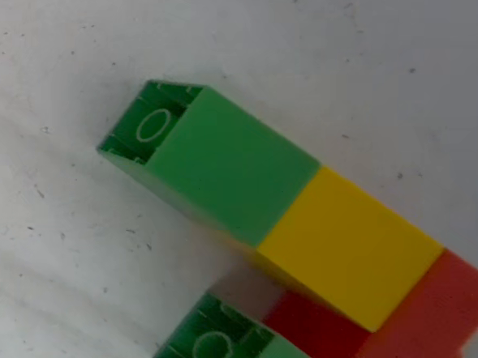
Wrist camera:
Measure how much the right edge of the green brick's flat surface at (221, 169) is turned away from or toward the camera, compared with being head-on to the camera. away from the camera by 32°
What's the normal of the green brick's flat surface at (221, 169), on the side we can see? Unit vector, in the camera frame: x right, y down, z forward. x=0.54, y=0.16, z=-0.83
